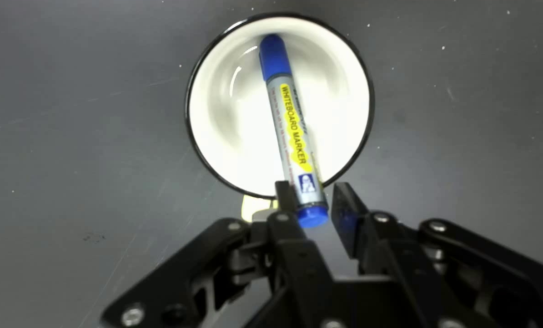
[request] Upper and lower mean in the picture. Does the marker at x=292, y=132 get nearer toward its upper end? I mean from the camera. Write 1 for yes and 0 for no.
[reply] 0
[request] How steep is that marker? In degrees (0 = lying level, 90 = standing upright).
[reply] 46°
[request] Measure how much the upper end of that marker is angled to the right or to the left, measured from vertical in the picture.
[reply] left by 15°
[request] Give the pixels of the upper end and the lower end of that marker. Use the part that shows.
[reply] x=266, y=35 and x=316, y=225
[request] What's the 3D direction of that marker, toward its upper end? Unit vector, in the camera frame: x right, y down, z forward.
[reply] x=-0.19, y=-0.87, z=0.45
